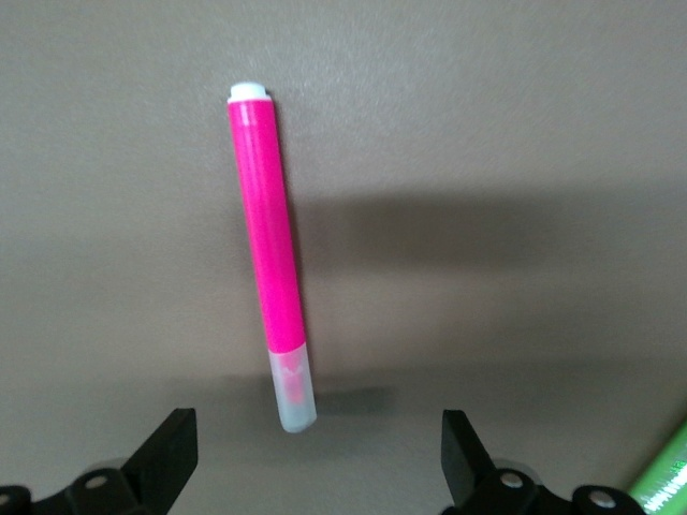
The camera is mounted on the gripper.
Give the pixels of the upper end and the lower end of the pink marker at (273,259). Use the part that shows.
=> (248,82) and (298,431)
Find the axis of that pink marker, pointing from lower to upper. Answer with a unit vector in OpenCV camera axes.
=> x=-0.09, y=-0.96, z=-0.26
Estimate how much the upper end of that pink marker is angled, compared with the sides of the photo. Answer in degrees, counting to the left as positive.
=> 8
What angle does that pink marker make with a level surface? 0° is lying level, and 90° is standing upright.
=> 1 deg
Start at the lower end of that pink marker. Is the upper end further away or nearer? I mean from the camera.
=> nearer
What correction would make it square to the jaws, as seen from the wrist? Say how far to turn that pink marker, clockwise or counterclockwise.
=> turn it 4 deg CW
